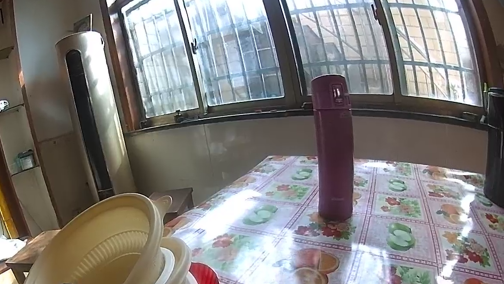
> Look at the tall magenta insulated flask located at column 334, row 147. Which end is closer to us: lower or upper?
upper
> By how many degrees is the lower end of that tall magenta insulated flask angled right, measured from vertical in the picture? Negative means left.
2
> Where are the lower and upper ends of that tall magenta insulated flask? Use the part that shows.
column 332, row 221 and column 328, row 74
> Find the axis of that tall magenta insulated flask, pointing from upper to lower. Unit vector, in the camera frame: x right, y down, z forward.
x=0.10, y=0.98, z=0.19
